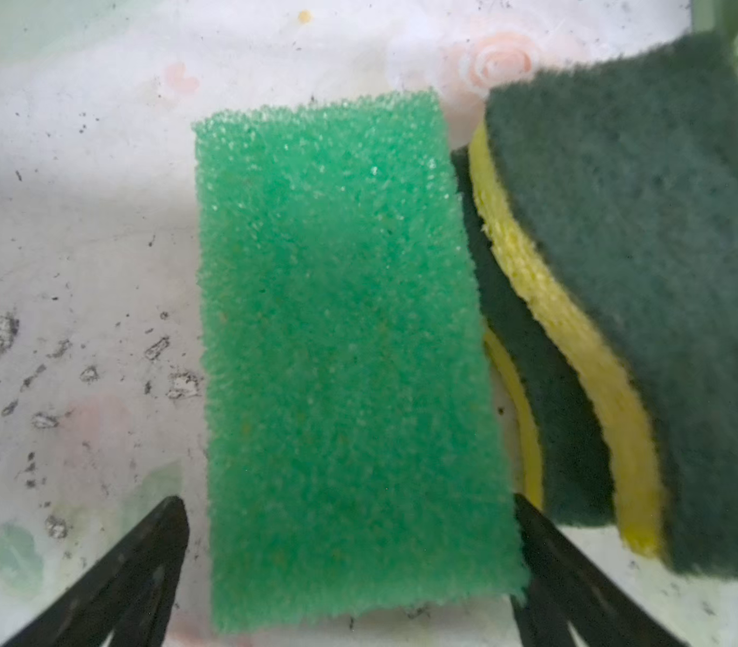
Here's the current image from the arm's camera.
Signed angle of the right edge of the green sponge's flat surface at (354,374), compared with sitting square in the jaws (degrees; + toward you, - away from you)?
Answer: 3
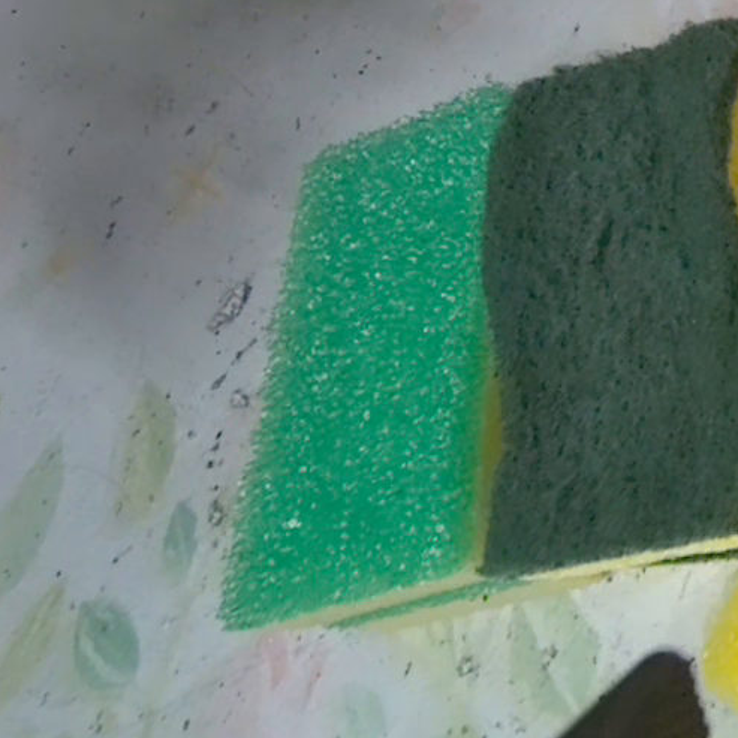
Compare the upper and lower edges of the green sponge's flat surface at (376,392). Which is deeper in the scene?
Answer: the upper edge
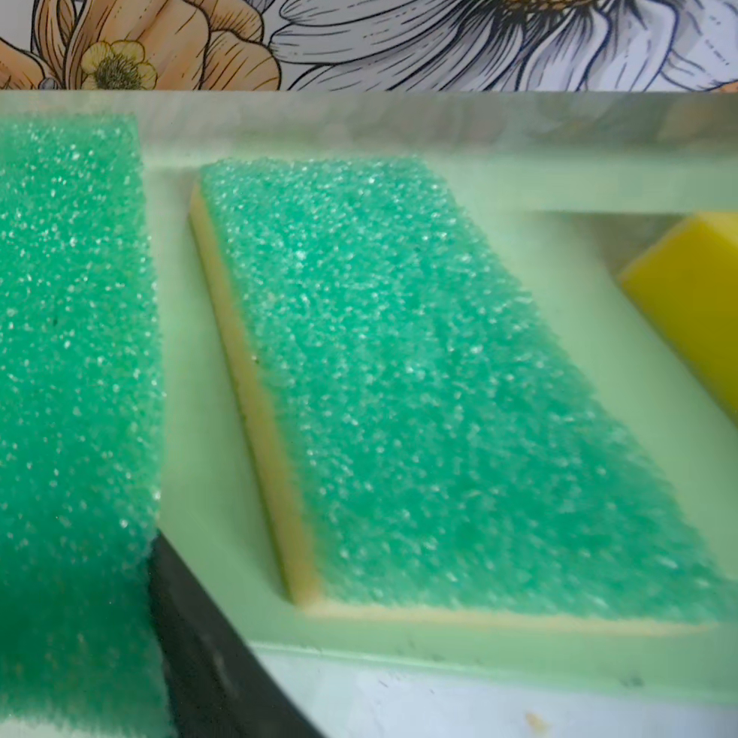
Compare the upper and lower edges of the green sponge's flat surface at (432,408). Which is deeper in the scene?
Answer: the upper edge
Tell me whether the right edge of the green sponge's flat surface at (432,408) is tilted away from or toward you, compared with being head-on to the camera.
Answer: away from me
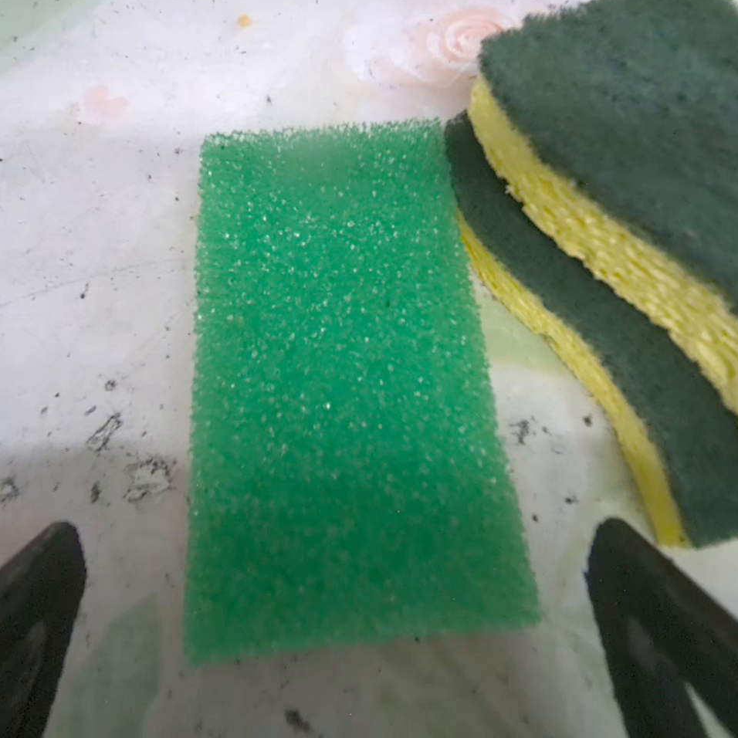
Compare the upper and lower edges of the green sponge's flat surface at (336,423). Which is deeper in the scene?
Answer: the upper edge
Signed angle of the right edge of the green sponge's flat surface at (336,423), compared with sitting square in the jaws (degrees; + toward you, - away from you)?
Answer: 1
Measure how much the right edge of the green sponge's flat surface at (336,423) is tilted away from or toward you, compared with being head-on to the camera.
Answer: 0°
